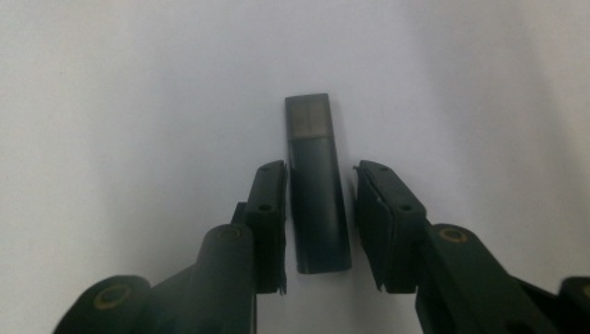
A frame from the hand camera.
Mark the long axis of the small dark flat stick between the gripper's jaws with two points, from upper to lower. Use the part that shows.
column 302, row 95 and column 327, row 272
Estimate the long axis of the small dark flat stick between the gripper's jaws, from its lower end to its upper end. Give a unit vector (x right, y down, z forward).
(-0.13, -0.98, 0.12)
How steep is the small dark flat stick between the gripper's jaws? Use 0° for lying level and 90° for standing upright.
2 deg.
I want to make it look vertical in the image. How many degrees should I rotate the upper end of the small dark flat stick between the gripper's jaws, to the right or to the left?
Turn it 8 deg right.
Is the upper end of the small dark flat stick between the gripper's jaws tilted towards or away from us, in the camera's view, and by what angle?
4 deg away.
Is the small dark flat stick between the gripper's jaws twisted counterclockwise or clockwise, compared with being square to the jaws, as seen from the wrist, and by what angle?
9 deg CCW.
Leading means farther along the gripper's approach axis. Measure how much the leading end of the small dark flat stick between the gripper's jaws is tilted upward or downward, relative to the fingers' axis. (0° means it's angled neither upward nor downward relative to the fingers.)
65 deg up.
